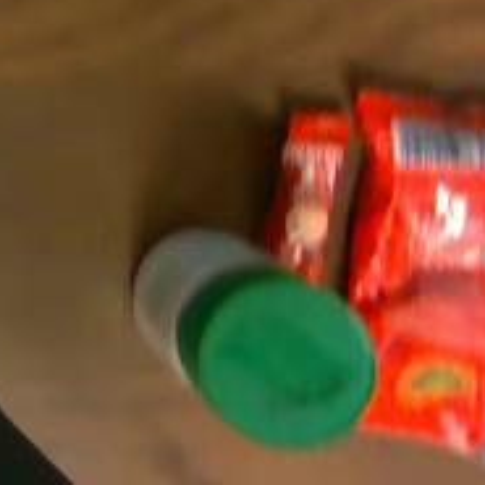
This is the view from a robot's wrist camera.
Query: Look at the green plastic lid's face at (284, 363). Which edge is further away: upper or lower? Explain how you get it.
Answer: Normal (right, down, forward): x=0.31, y=0.16, z=-0.94
Result: The lower edge.
